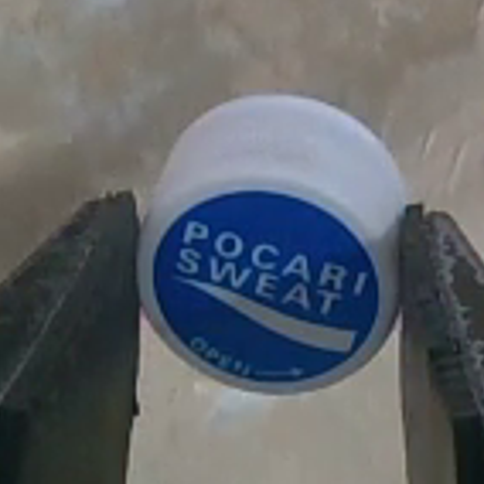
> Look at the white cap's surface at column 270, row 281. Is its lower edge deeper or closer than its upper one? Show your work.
Normal (right, down, forward): [-0.12, 0.47, -0.88]
Result: Deeper
